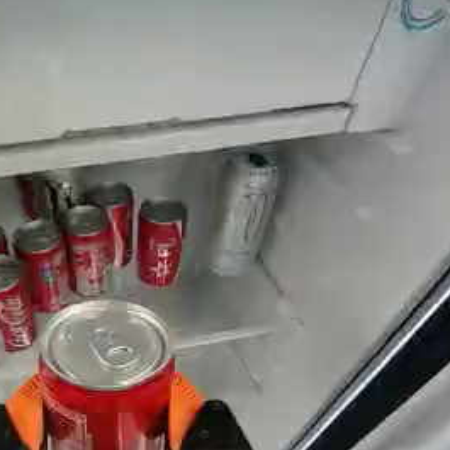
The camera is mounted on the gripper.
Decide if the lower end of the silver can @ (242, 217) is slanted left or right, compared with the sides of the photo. Left.
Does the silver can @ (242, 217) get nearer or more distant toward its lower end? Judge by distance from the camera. More distant.
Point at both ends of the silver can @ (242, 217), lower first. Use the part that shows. (228, 276) and (258, 153)
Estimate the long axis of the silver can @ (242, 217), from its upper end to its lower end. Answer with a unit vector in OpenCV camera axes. [-0.15, 0.82, 0.56]
